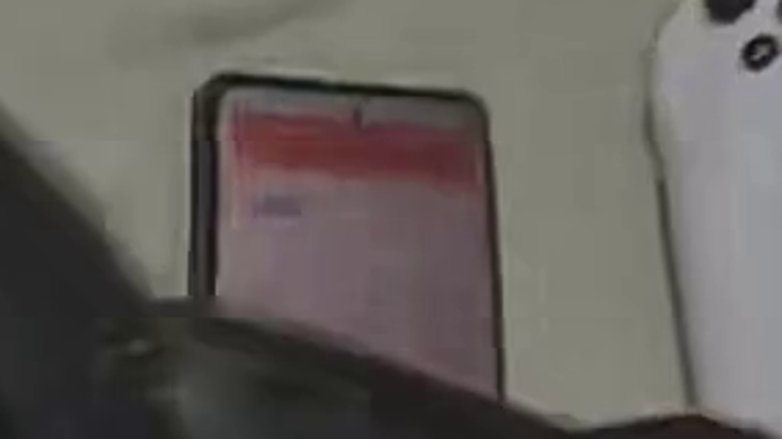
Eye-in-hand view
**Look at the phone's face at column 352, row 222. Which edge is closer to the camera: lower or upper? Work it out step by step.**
Normal (right, down, forward): x=0.50, y=-0.32, z=-0.81
Result: lower

